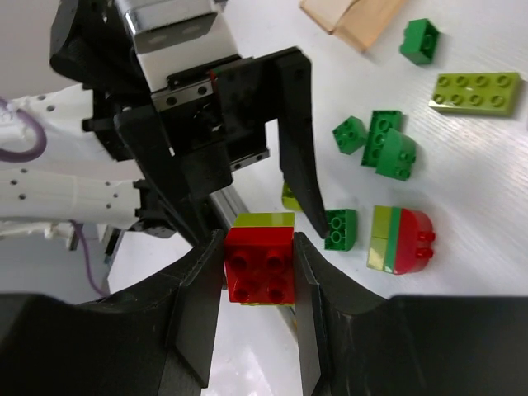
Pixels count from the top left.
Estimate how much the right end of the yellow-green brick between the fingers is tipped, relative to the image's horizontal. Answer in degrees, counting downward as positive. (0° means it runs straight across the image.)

0

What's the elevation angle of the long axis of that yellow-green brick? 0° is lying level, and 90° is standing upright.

46 degrees

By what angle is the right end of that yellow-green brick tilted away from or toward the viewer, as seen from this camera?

toward the viewer by 3 degrees

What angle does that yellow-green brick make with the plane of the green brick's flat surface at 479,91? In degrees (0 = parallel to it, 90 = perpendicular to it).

46 degrees

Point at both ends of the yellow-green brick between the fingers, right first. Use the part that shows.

295,219 and 232,220

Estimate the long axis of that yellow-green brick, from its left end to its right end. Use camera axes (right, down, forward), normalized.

[1.00, 0.00, -0.05]

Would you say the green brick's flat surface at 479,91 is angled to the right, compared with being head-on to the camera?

no

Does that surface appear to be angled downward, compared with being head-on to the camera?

no

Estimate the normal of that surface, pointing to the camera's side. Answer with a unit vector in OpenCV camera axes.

[-0.75, -0.10, -0.65]

